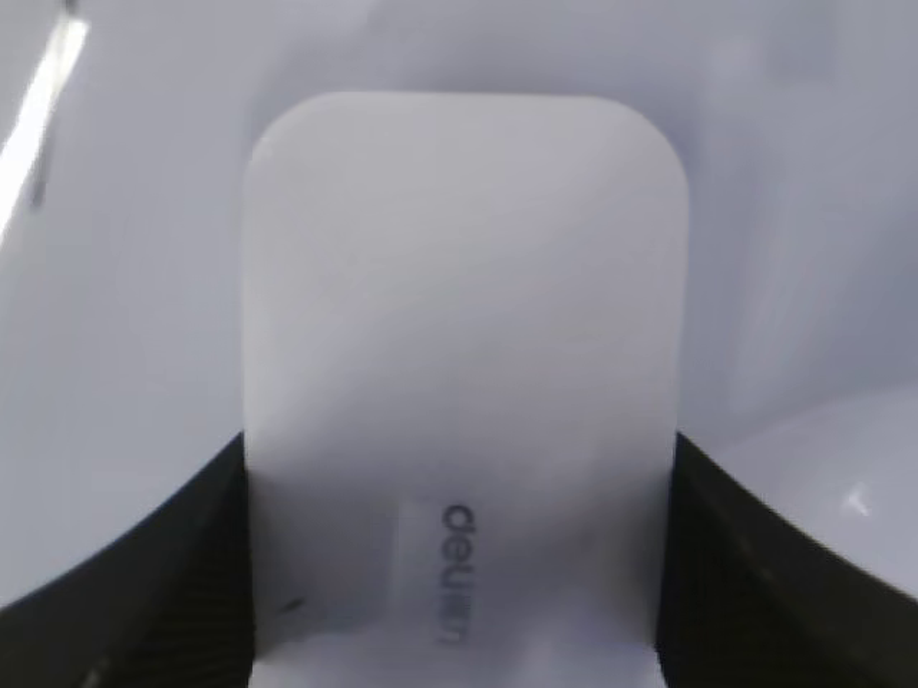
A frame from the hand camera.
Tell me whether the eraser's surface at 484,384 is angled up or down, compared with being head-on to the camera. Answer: down
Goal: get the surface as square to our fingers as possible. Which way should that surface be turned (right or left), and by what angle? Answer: turn it right by 3°
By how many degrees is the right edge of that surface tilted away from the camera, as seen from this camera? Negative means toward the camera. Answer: 0
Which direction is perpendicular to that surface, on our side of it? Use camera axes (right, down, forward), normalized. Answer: x=-0.03, y=0.19, z=-0.98
